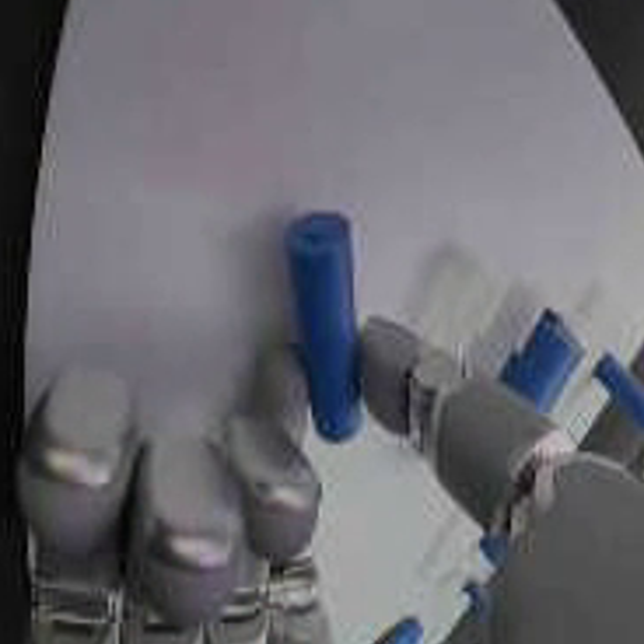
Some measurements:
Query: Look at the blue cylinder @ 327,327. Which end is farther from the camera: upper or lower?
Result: lower
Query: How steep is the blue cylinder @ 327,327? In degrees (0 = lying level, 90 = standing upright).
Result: 1°
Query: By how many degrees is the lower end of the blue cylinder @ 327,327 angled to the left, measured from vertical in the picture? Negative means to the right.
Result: -5
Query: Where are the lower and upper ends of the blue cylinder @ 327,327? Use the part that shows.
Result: 337,440 and 316,213
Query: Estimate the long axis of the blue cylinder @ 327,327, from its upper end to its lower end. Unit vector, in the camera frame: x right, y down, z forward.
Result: x=0.09, y=0.74, z=0.66
